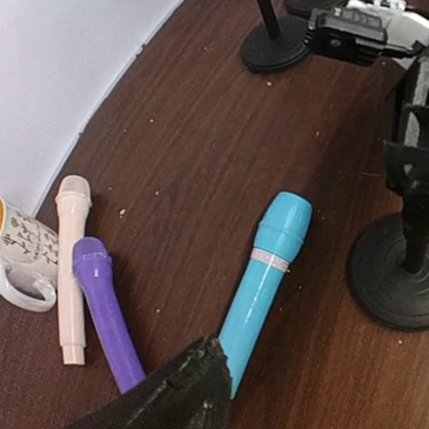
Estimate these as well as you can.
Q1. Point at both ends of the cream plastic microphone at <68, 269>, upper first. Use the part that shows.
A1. <75, 176> and <73, 364>

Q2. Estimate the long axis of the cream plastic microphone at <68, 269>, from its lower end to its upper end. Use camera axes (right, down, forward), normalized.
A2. (-0.08, -0.90, 0.42)

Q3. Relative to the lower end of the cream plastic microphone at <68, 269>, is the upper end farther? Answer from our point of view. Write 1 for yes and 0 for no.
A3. 1

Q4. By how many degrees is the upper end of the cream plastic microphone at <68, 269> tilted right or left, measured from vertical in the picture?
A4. right by 1°

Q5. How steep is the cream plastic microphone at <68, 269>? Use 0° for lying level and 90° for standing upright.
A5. 4°

